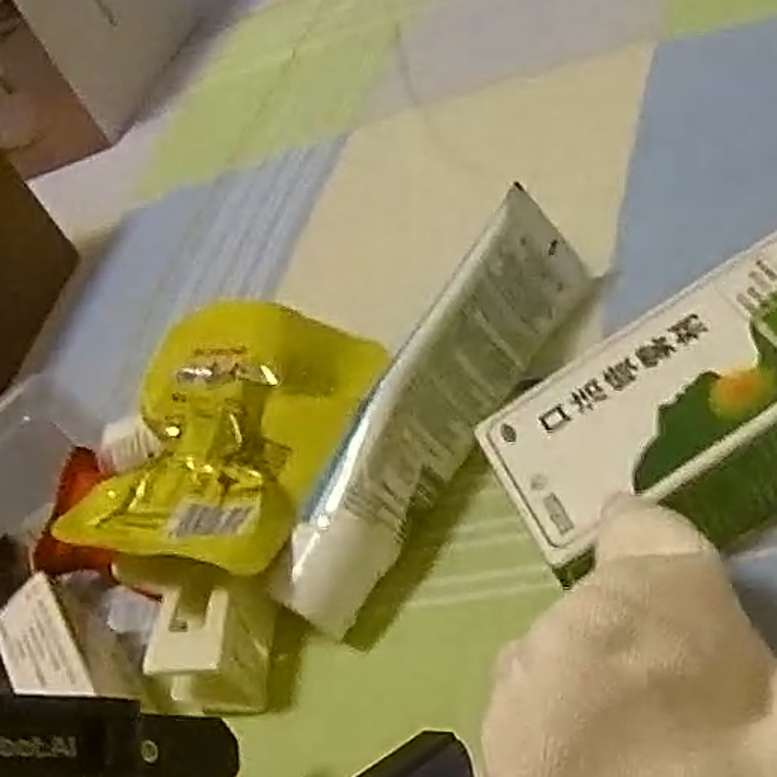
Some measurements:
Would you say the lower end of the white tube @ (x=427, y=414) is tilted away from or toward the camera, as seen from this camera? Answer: Toward.
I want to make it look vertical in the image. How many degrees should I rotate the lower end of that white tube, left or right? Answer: Turn it 33 degrees right.
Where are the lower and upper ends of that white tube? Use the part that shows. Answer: (x=302, y=619) and (x=561, y=214)
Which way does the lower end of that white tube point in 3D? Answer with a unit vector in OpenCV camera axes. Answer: [-0.53, 0.79, -0.30]
